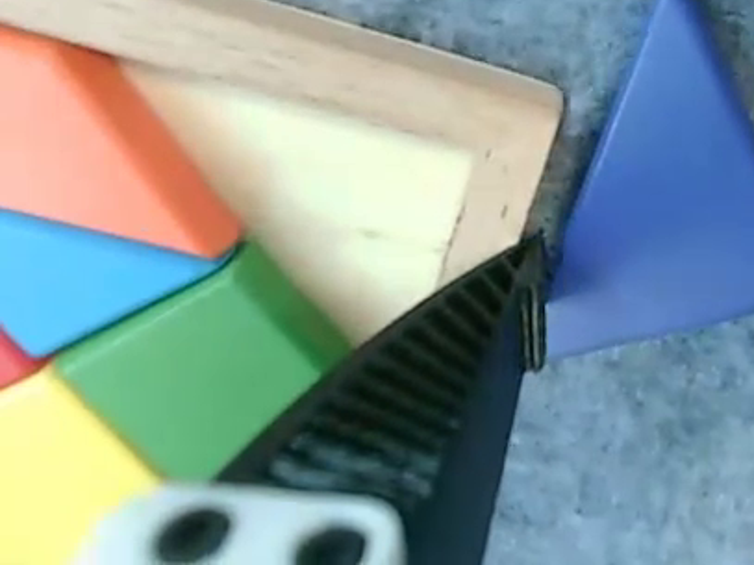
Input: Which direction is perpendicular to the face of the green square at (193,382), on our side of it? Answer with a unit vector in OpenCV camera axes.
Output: [-0.20, 0.58, -0.79]
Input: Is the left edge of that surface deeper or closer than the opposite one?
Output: Deeper.
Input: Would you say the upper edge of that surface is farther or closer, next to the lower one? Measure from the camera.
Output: Closer.
